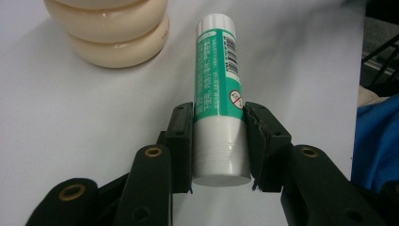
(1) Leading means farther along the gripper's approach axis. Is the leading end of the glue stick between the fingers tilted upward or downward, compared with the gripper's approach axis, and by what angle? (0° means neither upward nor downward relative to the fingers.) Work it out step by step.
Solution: Ends: upper [214, 14]; lower [222, 185]
Axis, lower to upper (right, down, forward): (0.00, -0.89, 0.45)
Fingers: (0.00, -0.30, 0.95)
Result: 45 degrees upward
